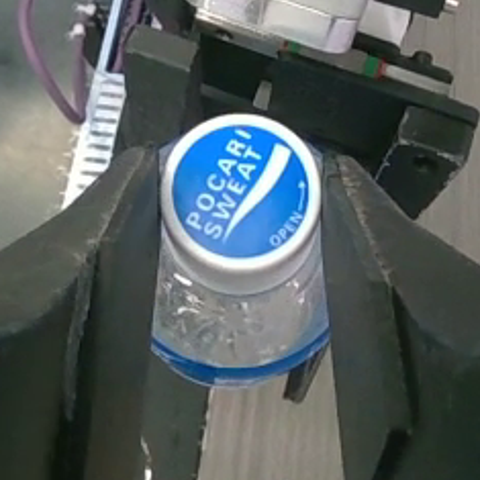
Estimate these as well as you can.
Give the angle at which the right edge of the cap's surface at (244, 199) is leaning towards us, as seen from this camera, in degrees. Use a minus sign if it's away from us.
0
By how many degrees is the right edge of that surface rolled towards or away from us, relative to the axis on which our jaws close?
away by 1°
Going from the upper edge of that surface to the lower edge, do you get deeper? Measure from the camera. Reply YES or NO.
NO
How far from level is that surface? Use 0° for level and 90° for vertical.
5°
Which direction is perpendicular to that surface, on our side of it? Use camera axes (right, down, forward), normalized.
x=0.00, y=-0.17, z=-0.99
